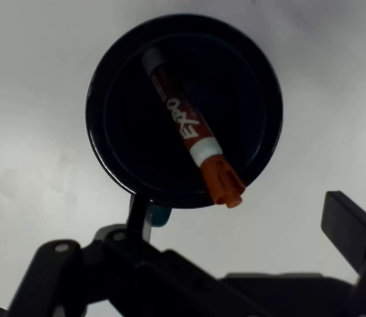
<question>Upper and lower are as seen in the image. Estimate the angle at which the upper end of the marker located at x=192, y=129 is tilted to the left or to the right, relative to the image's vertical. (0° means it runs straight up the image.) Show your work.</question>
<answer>Ends: upper x=146, y=51; lower x=236, y=205
Result: 30° left</answer>
